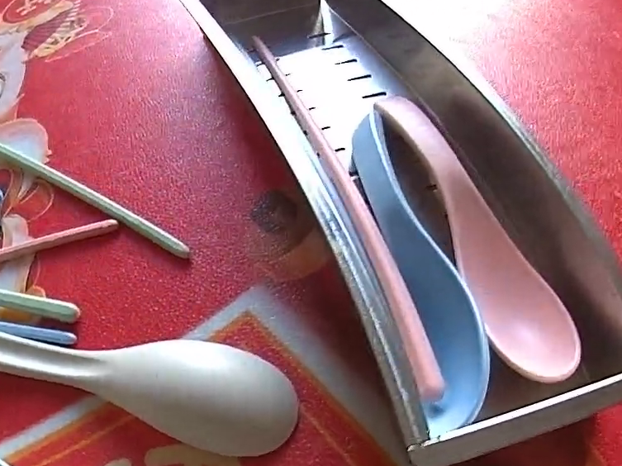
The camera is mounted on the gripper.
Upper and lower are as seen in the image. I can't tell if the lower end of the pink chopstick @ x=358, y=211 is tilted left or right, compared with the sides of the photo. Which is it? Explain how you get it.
Ends: lower x=437, y=399; upper x=250, y=39
Result: right
